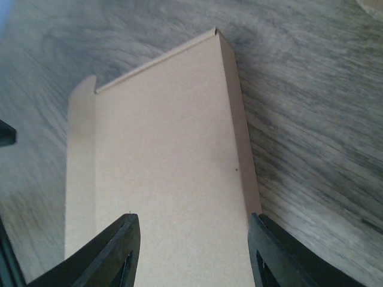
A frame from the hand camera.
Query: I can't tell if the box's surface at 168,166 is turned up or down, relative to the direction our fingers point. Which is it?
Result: up
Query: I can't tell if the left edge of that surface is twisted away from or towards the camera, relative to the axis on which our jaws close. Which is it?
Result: away
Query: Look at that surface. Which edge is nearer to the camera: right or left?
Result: right
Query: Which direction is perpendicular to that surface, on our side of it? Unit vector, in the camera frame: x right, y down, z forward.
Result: [-0.52, -0.15, -0.84]
